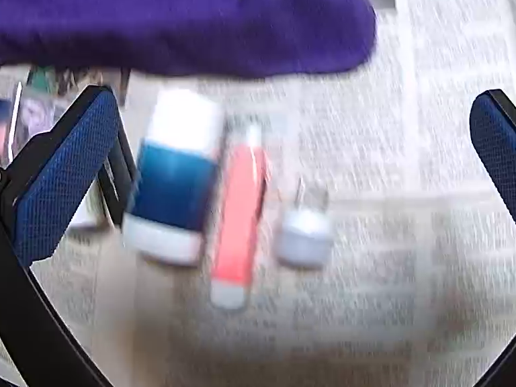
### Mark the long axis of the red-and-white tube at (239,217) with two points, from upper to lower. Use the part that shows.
(251,124) and (228,309)

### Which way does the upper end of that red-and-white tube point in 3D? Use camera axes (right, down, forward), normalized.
(0.12, -0.99, 0.06)

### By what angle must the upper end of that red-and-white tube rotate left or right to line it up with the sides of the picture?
turn it 7 degrees left

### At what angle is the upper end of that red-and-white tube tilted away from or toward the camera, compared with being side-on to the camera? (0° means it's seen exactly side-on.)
0 degrees

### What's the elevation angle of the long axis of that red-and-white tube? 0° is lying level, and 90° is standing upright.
1 degree

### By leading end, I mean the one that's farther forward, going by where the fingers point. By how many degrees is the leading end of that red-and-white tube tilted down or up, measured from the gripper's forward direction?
41 degrees up

